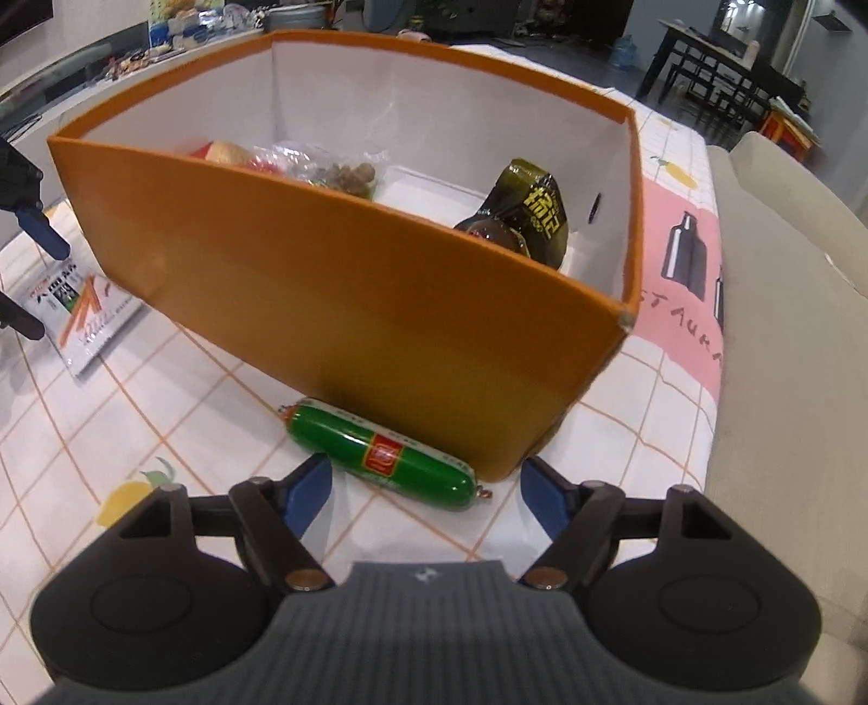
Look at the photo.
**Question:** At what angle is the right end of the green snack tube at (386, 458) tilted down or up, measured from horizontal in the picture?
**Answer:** 24° down

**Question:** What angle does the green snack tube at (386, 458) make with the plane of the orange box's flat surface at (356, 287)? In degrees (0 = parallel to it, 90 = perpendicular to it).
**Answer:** 2°

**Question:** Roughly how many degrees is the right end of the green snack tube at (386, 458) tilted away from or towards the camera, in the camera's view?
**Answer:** 6° towards

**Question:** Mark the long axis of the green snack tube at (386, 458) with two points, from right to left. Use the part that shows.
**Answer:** (488, 501) and (285, 410)

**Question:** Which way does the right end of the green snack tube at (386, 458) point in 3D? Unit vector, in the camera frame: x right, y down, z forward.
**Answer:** [0.92, 0.38, -0.09]

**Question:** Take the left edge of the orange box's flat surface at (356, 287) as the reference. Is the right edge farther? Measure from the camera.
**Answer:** No

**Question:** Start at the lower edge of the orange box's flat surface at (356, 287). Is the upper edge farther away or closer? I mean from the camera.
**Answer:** Closer

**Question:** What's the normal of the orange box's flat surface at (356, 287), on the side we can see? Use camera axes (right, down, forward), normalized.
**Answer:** [-0.40, 0.70, -0.59]

